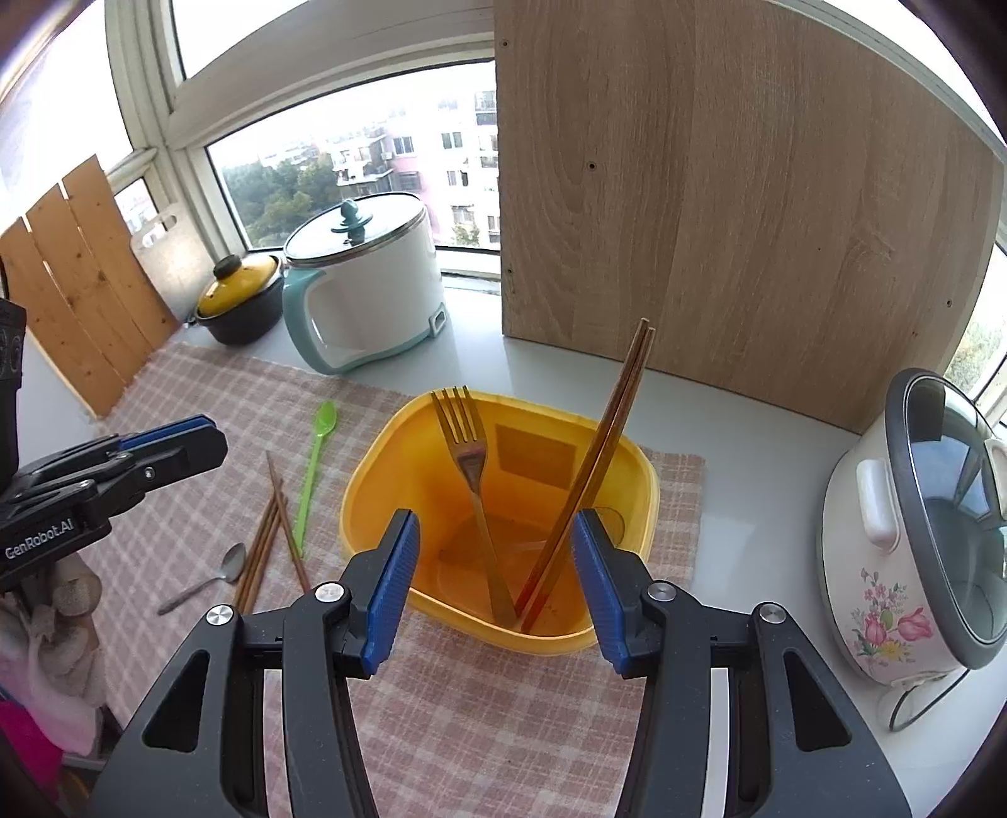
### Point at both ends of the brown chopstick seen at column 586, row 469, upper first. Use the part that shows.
column 645, row 318 and column 515, row 614

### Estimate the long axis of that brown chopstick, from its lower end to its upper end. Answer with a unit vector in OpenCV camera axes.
[0.24, -0.86, -0.44]

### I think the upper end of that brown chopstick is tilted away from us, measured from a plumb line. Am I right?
yes

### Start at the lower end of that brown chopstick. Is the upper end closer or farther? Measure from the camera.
closer

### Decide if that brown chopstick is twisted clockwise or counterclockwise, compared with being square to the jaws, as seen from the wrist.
CW

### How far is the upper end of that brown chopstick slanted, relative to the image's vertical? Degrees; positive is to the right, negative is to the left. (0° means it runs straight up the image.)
24

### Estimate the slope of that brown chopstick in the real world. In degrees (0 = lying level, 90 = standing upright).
60°

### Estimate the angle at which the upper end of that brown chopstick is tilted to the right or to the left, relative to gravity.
right by 12°

